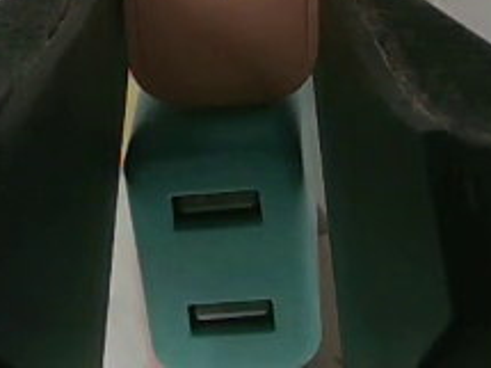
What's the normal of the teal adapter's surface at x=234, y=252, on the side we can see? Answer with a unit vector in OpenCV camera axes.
x=0.05, y=0.56, z=-0.83

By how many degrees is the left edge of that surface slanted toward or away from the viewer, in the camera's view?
3 deg toward the viewer.

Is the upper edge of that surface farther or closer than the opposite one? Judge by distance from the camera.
Closer.

